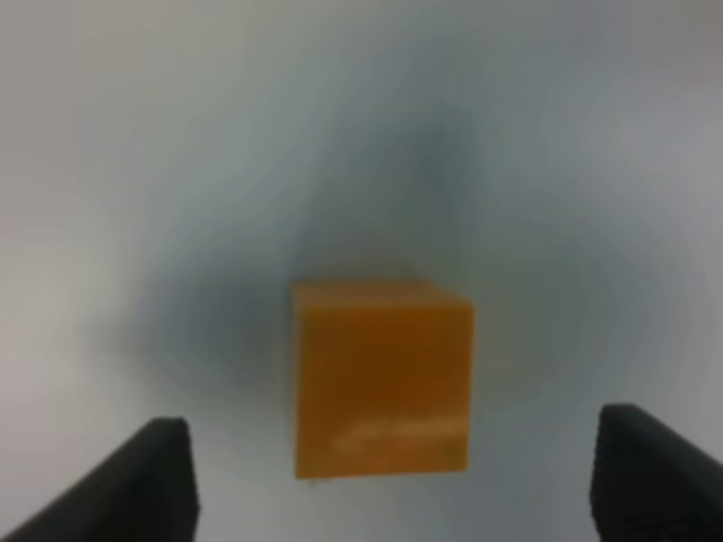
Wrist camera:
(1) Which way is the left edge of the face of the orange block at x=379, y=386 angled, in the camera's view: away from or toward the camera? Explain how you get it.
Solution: Normal (right, down, forward): (0.20, 0.15, -0.97)
Result: toward the camera
